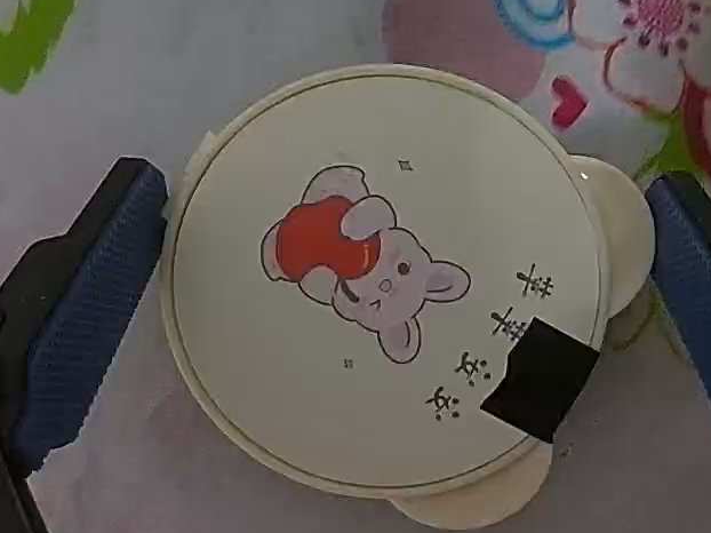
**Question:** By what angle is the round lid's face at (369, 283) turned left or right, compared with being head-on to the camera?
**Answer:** 2° left

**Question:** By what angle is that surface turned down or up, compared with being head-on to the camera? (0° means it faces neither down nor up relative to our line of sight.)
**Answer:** 0°

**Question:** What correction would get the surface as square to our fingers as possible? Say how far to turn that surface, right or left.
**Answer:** 0°

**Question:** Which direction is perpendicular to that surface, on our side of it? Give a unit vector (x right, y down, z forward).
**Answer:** (-0.05, -0.02, -1.00)

